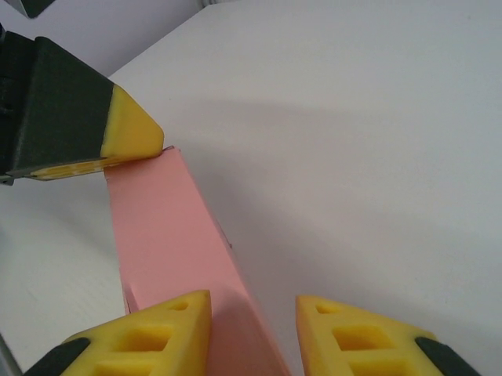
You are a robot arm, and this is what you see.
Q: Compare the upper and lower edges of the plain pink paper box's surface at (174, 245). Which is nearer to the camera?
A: The lower edge
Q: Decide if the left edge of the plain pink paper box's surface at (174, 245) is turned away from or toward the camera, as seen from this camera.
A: Away from the camera
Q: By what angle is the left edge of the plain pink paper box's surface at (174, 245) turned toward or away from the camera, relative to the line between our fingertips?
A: Away from the camera by 8 degrees
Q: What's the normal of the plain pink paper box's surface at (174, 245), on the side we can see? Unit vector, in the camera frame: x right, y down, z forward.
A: [-0.15, -0.64, -0.75]
